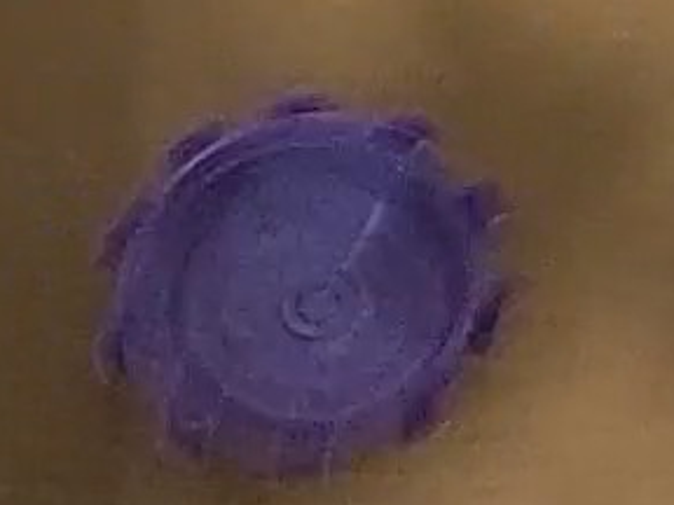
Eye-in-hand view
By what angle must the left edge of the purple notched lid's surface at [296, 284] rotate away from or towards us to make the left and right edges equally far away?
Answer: Turn it away from us by 4°.
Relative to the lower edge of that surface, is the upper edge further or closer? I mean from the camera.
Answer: Further.
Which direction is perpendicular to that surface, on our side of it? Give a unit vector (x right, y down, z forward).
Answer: (0.10, -0.33, -0.94)
